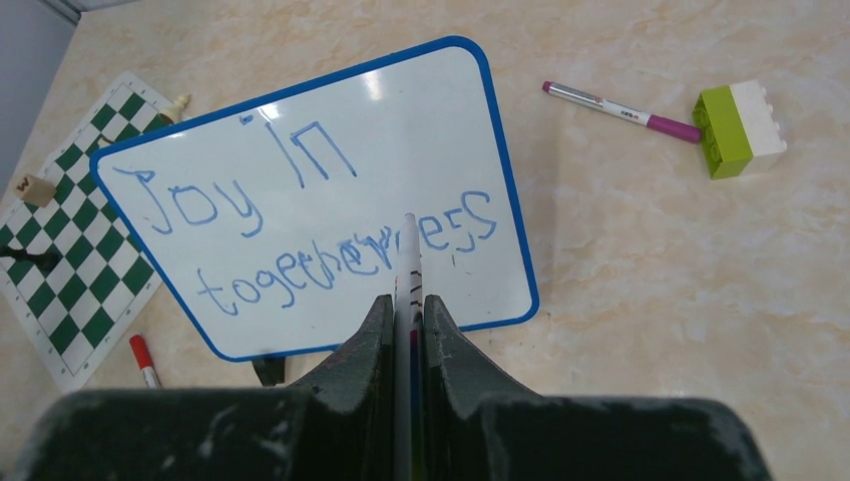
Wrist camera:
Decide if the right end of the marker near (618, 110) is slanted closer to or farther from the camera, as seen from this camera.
Closer
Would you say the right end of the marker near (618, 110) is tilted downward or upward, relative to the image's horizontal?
Down
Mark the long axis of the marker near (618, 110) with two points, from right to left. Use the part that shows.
(700, 137) and (542, 85)
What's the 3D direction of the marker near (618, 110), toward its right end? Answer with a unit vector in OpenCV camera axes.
(0.78, 0.44, -0.43)
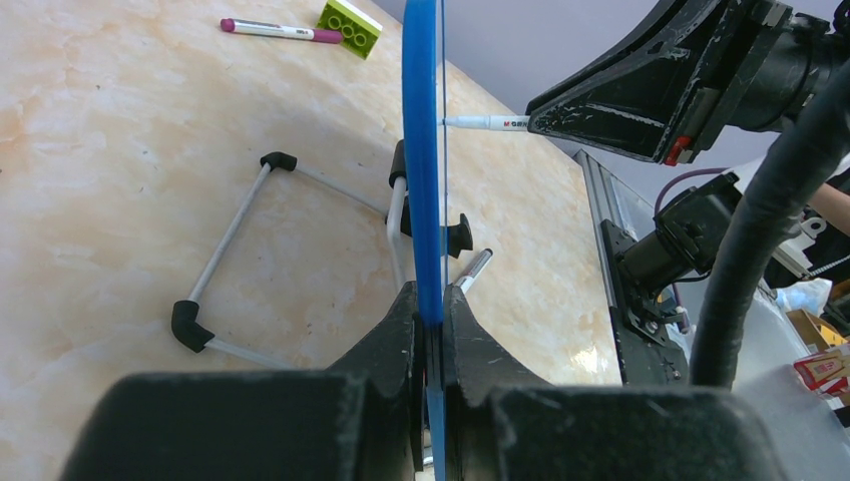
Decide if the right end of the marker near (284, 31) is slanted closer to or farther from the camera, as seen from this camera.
Farther
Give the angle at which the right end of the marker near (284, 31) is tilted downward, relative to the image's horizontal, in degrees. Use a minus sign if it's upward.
6
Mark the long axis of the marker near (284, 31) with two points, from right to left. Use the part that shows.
(343, 38) and (221, 24)
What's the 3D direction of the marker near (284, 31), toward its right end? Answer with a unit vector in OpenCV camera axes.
(0.56, -0.29, 0.78)
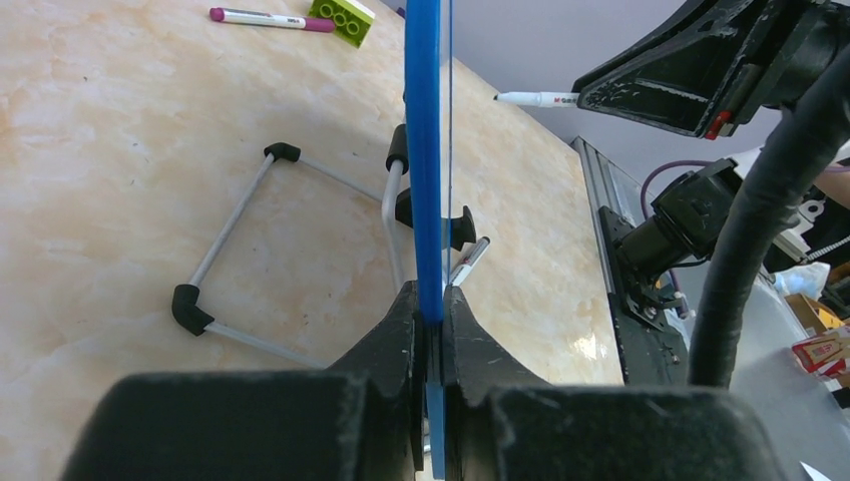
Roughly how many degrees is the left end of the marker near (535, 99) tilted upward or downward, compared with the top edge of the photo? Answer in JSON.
{"direction": "up", "degrees": 2}
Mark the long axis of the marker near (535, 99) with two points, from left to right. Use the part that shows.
(494, 97) and (578, 100)
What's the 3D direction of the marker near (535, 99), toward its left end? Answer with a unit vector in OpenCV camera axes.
(-1.00, -0.04, 0.03)
